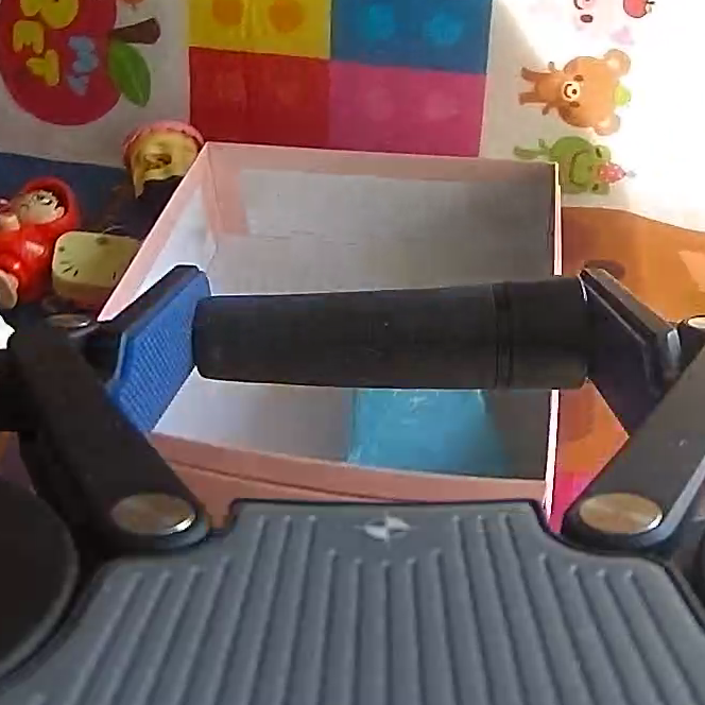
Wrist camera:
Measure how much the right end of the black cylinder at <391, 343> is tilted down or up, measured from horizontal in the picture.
up by 1°

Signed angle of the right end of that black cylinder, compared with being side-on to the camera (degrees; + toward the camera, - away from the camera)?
7

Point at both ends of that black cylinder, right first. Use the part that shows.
<588, 333> and <193, 342>

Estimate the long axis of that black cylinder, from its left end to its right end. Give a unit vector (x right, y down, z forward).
x=0.99, y=-0.01, z=-0.16

